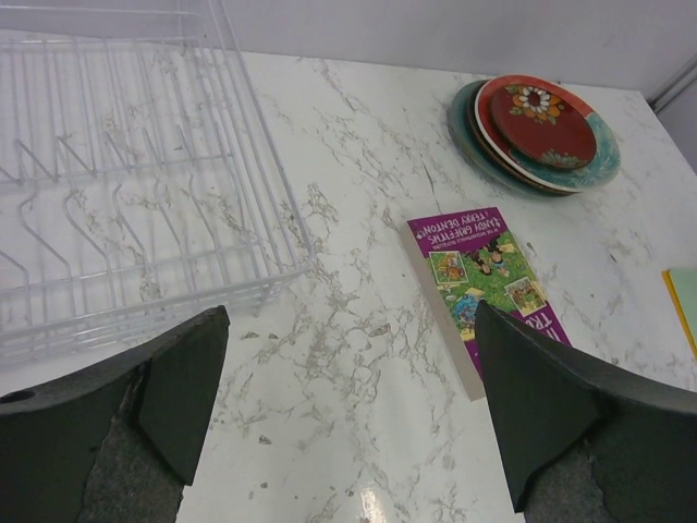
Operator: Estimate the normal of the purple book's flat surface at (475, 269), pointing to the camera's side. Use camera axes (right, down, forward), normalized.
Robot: x=0.27, y=-0.47, z=-0.84
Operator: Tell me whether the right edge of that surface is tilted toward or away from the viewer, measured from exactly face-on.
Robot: away
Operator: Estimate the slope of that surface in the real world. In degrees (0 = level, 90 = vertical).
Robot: 1°
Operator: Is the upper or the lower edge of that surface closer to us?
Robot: lower
